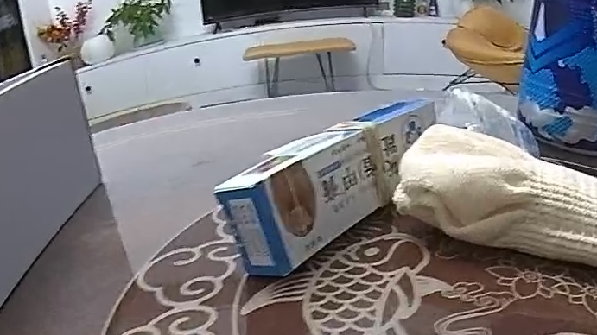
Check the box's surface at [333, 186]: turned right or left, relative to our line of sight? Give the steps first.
Normal (right, down, forward): (0.73, -0.09, -0.68)
Result: Right.
